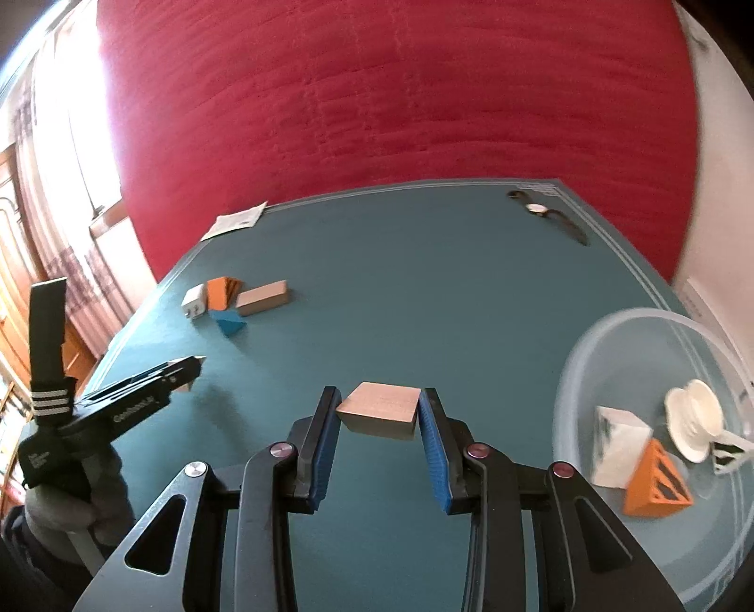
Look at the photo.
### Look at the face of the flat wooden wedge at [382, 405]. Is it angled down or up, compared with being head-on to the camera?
Up

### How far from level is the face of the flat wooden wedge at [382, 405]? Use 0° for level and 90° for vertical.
19°

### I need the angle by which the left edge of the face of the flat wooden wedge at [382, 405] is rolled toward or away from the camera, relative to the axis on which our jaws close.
3° away from the camera

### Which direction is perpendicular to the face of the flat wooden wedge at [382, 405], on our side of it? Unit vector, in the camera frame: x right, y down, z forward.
x=-0.05, y=-0.92, z=-0.38

